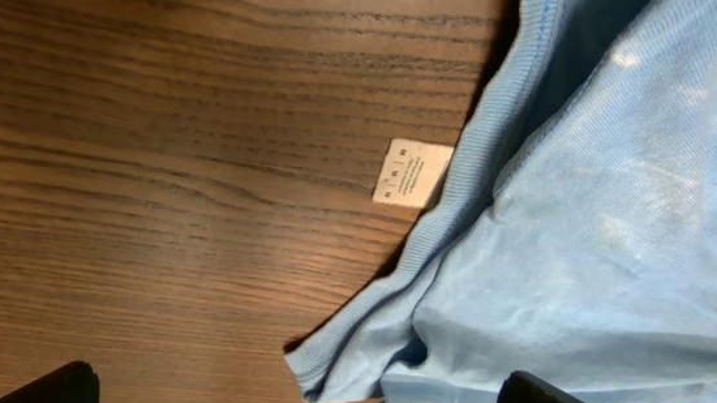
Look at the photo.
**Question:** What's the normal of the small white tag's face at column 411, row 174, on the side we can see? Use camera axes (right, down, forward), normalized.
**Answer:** x=0.22, y=0.53, z=-0.82

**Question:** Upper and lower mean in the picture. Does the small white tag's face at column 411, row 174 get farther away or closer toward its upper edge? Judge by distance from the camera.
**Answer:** Closer.

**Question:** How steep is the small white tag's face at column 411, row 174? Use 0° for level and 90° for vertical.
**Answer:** 2 deg.

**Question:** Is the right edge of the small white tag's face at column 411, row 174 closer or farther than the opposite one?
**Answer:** Farther.

